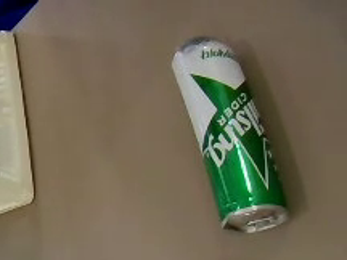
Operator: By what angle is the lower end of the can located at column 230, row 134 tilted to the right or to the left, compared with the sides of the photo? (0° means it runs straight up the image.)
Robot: Right by 19°
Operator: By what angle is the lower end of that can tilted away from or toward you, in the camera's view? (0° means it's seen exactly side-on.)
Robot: Toward by 22°
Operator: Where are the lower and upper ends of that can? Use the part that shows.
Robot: column 259, row 231 and column 192, row 39
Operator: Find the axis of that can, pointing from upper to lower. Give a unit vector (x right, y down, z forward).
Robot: (0.26, 0.89, -0.39)
